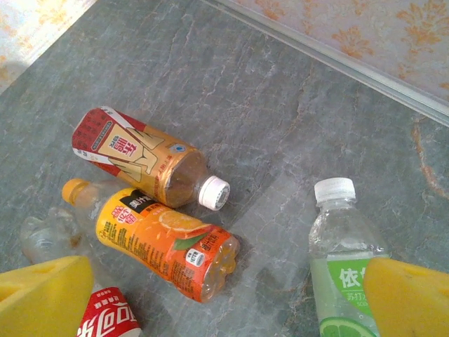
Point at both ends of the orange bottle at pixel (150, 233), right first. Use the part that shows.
(230, 277) and (64, 185)
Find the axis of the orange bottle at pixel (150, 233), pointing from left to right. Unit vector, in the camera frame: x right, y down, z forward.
[0.85, 0.30, -0.43]
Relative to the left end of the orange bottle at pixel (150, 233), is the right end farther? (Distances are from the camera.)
nope
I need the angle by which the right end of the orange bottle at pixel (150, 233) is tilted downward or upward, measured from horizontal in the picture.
29° down
